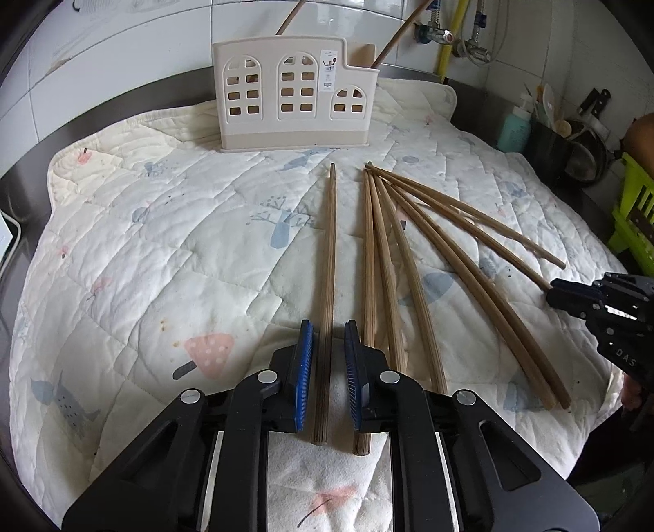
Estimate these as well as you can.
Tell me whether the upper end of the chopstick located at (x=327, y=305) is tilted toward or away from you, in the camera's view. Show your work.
Ends: upper (x=334, y=163); lower (x=320, y=445)
Axis, lower to upper (right, down, forward): [0.04, -0.75, 0.66]
Result: Away from me

